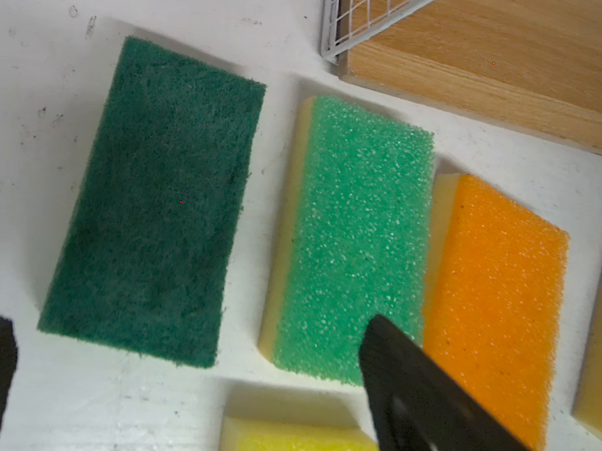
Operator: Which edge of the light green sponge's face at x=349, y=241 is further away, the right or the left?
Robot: Right
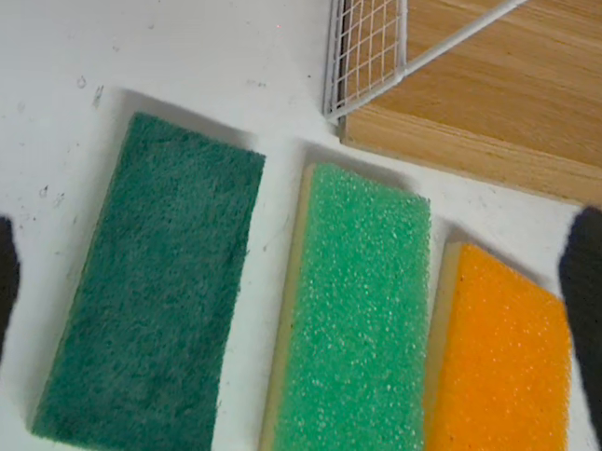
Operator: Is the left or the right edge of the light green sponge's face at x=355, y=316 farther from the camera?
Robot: Right
